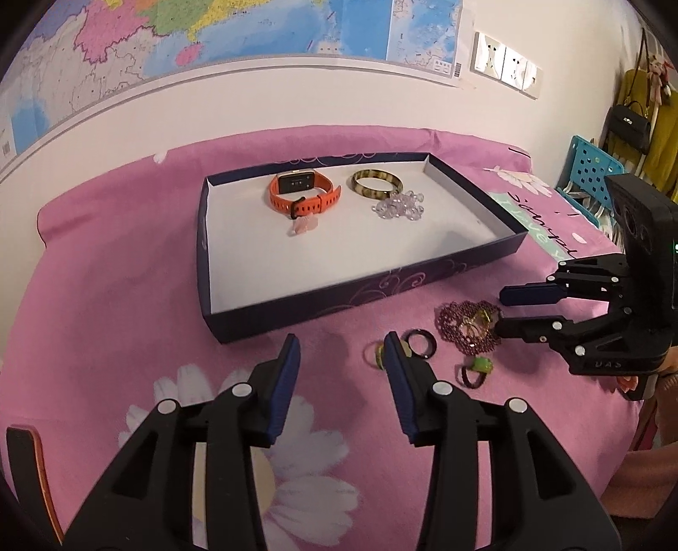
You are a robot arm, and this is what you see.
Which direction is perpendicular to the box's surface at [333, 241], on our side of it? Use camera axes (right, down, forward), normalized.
[0.08, -0.66, -0.75]
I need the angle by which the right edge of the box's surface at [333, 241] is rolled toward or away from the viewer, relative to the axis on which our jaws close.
Away by 4 degrees.
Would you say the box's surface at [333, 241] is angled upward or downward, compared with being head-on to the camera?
Up.
